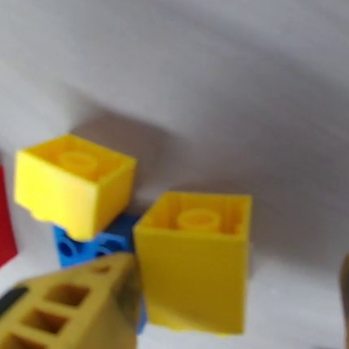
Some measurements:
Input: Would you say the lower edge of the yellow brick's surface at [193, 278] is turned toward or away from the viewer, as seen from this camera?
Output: Away
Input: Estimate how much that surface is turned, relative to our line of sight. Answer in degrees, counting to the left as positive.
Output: 12
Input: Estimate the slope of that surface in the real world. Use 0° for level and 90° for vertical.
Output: 3°
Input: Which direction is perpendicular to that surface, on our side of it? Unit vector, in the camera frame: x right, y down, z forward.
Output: x=-0.24, y=0.26, z=-0.94
